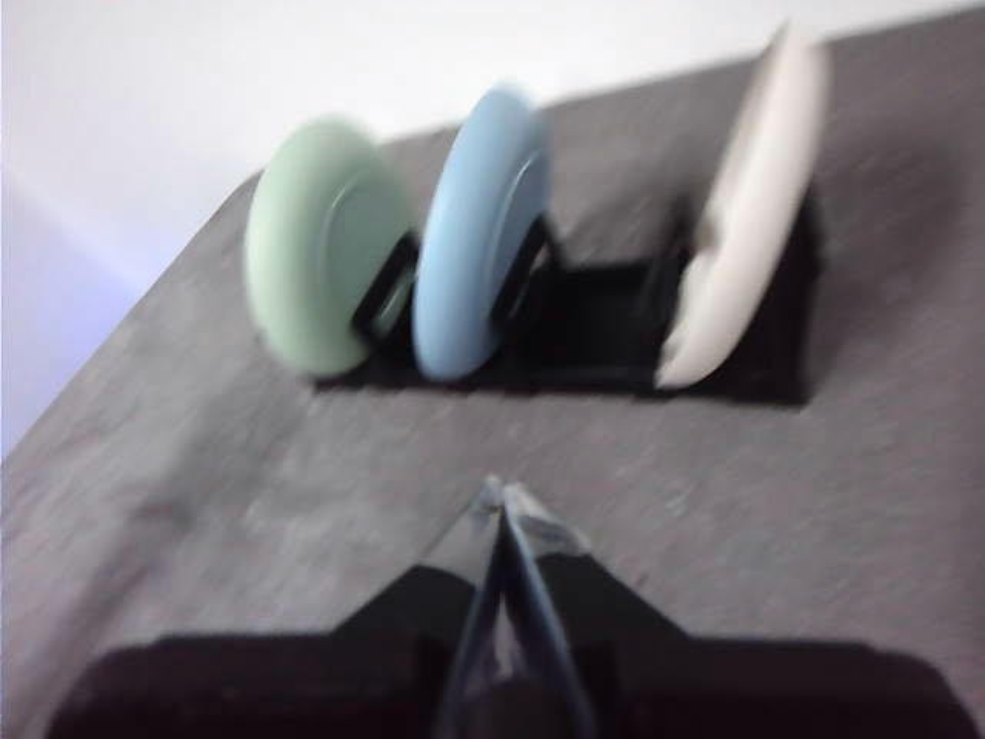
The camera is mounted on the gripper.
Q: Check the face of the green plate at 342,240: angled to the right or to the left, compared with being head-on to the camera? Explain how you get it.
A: Normal (right, down, forward): (0.88, 0.19, -0.44)
Result: Right.
